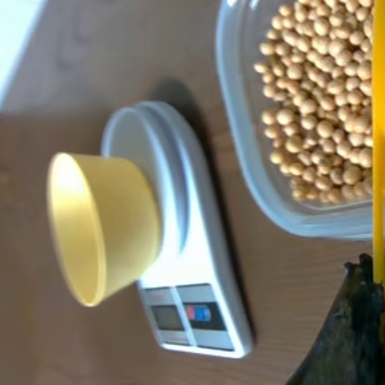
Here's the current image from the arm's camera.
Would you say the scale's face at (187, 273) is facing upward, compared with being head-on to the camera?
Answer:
No
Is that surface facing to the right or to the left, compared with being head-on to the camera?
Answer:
Left
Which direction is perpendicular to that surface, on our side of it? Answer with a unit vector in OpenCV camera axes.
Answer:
[-0.85, 0.28, -0.45]
